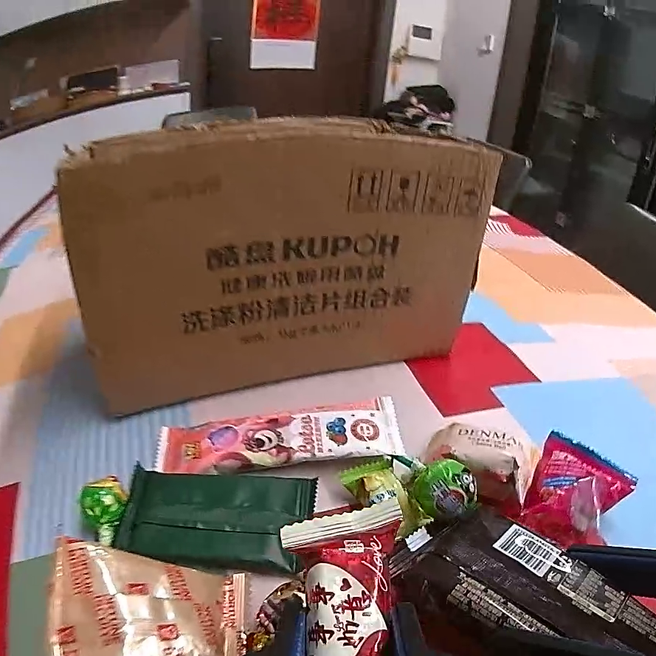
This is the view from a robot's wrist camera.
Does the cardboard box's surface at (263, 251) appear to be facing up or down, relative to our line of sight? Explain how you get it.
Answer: Normal (right, down, forward): [0.33, 0.51, -0.79]
Result: Down
